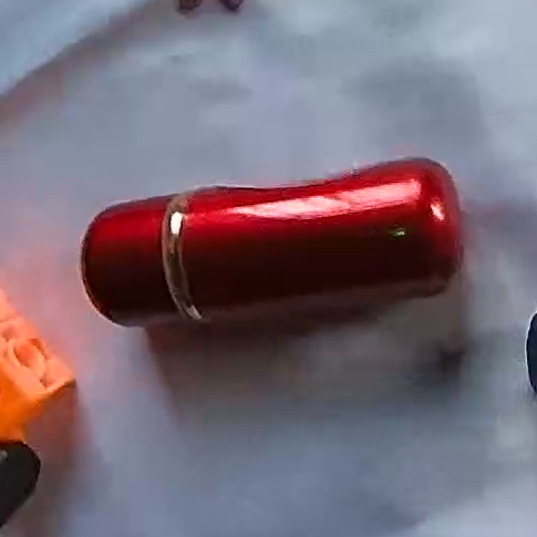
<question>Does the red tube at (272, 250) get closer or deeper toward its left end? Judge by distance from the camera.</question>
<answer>deeper</answer>
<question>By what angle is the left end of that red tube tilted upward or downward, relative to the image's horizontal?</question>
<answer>8 degrees down</answer>
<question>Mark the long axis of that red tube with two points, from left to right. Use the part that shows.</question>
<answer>(82, 273) and (460, 219)</answer>
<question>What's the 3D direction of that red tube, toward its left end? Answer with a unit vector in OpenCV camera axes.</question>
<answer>(-0.95, 0.13, 0.29)</answer>
